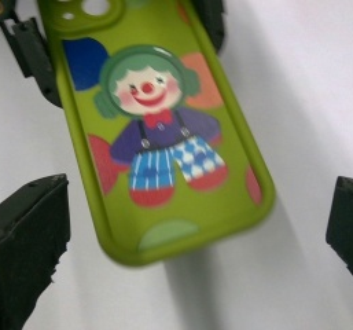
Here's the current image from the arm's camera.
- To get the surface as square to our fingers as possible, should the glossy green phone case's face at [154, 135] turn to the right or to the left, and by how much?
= Turn it 1 deg to the left.
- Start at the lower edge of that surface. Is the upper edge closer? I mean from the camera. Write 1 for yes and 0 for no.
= 0
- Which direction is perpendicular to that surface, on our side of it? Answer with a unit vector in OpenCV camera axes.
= x=0.05, y=-0.32, z=-0.95
